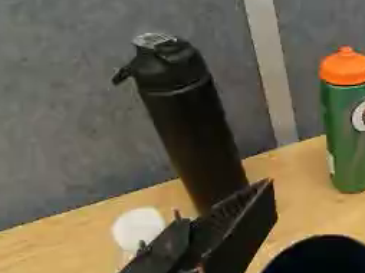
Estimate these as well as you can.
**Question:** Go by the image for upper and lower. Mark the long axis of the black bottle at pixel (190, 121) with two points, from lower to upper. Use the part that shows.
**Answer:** (223, 204) and (154, 32)

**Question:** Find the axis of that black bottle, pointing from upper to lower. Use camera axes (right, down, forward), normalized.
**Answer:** x=0.31, y=0.82, z=0.48

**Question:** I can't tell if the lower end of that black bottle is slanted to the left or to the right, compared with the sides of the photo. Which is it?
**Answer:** Right.

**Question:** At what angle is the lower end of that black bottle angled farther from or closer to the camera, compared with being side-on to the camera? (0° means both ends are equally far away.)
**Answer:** 28 deg farther.

